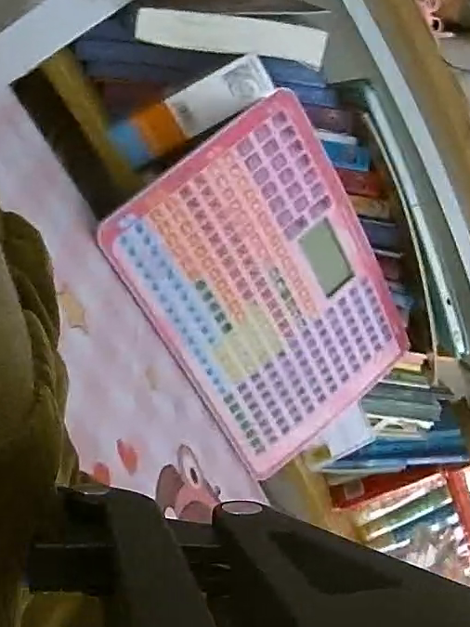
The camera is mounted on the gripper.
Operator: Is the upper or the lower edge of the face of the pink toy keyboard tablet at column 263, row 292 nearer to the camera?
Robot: the upper edge
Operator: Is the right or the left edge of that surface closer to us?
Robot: the left edge
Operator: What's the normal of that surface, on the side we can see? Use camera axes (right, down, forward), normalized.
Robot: (0.47, 0.29, -0.84)
